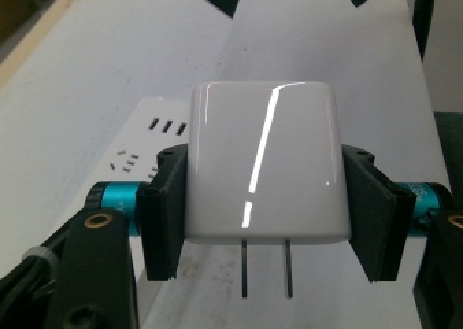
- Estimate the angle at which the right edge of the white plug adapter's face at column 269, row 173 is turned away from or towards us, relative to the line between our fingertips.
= Towards by 4°.
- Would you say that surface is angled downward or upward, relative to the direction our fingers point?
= Up.
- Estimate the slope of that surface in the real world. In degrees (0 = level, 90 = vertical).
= 22°.
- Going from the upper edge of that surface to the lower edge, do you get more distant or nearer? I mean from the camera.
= Nearer.
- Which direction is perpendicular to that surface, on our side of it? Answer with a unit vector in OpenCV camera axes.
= (-0.08, -0.23, -0.97)
